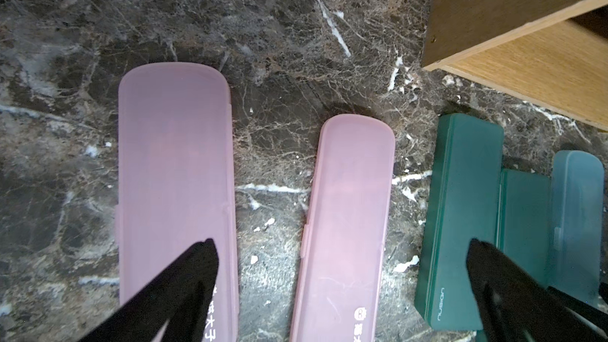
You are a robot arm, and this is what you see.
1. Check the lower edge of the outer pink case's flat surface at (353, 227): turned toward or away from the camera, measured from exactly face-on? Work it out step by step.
Normal (right, down, forward): x=0.10, y=0.11, z=-0.99
Result: Away from the camera.
